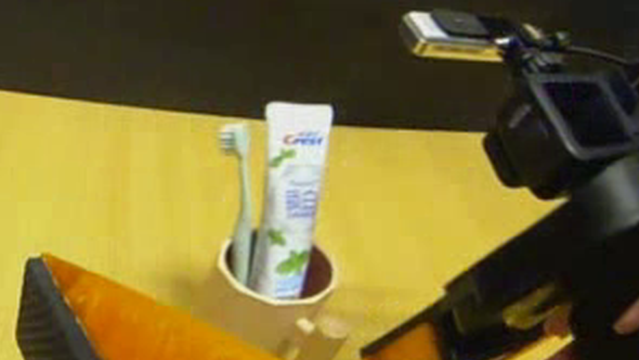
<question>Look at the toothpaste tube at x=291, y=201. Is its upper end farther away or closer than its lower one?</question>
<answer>Closer</answer>
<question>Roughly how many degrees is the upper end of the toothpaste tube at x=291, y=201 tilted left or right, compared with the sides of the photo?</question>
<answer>8 degrees right</answer>
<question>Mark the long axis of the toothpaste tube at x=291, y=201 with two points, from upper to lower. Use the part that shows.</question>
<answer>x=301, y=103 and x=273, y=298</answer>
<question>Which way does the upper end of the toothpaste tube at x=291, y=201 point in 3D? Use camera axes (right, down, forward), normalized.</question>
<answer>[0.07, -0.98, -0.16]</answer>
